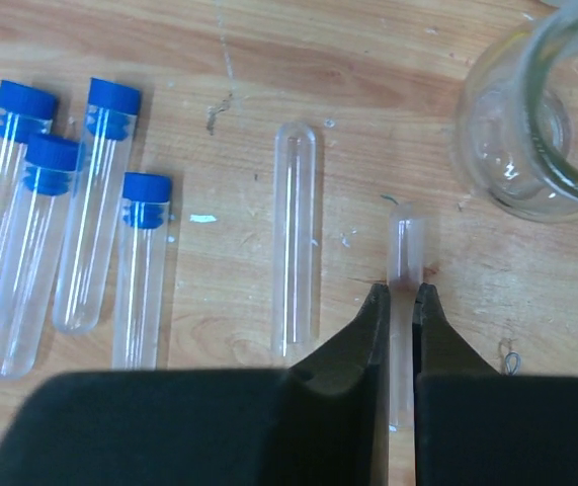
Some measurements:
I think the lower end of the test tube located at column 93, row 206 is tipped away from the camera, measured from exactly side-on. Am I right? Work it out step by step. Ends: lower column 72, row 332; upper column 114, row 83
Axis, upper to lower (right, down, forward): x=-0.24, y=0.93, z=0.29
Result: Yes
